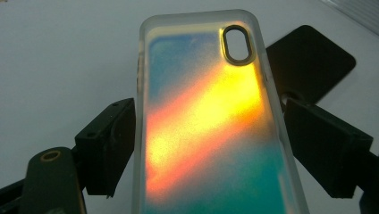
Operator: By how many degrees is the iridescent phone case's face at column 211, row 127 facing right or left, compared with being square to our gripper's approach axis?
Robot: left by 5°
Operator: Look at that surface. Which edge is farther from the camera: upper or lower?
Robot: upper
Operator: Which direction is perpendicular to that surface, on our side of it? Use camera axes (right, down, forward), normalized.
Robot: (-0.07, -0.36, -0.93)
